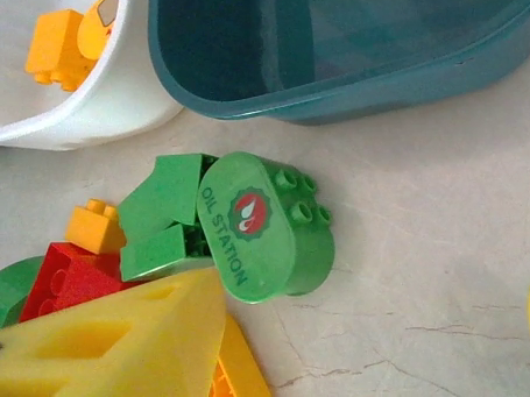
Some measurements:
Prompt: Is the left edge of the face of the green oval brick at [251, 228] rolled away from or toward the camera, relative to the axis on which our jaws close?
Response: Away from the camera

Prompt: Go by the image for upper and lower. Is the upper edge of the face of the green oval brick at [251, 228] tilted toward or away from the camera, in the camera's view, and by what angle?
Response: Away from the camera by 4 degrees

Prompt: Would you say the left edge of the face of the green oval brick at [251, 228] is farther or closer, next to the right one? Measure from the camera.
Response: Farther

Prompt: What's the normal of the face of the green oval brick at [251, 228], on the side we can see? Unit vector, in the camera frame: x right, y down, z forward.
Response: [-0.59, -0.10, -0.80]

